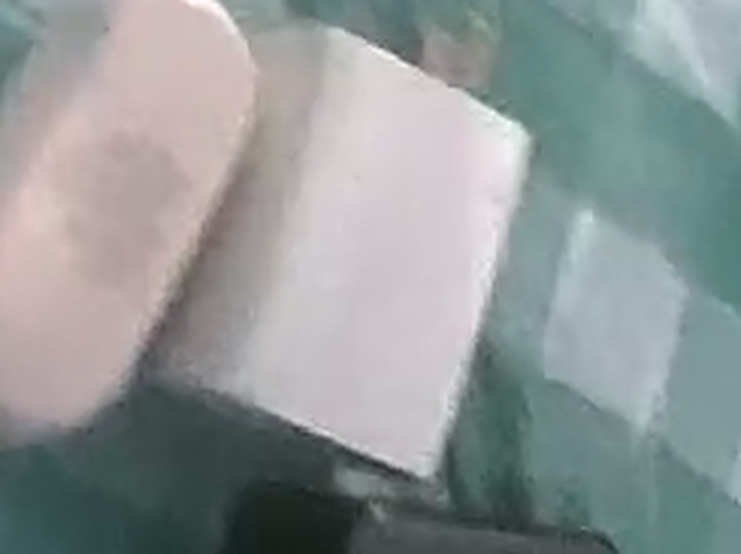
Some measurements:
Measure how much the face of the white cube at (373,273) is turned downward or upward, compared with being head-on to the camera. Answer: 2° down.
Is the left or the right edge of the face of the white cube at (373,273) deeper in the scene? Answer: Right.
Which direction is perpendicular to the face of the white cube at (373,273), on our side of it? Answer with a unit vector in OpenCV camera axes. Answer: x=0.57, y=0.03, z=-0.82
